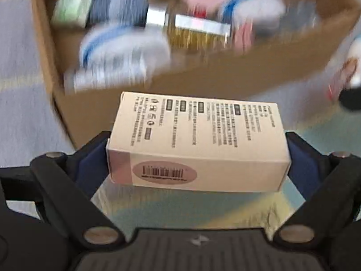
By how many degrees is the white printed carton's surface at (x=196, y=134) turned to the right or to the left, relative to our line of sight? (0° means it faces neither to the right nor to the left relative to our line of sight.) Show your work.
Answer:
Normal (right, down, forward): (0.04, -0.57, -0.82)
Result: right by 6 degrees
